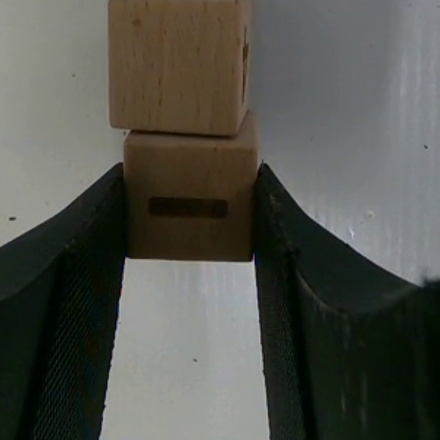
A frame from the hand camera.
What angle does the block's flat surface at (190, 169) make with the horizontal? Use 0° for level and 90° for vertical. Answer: 2°
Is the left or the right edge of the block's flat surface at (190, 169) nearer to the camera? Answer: Right
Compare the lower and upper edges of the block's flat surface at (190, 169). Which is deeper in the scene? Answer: Lower
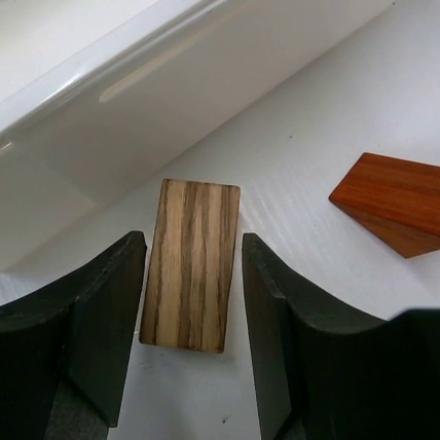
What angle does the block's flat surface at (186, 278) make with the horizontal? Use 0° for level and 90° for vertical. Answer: 2°
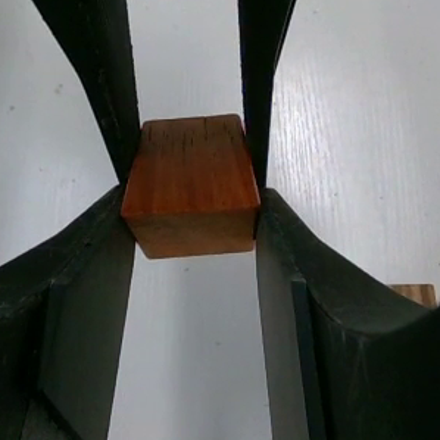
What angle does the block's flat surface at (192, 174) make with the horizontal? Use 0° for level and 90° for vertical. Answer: 39°
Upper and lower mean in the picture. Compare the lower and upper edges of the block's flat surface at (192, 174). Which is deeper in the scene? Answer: Upper
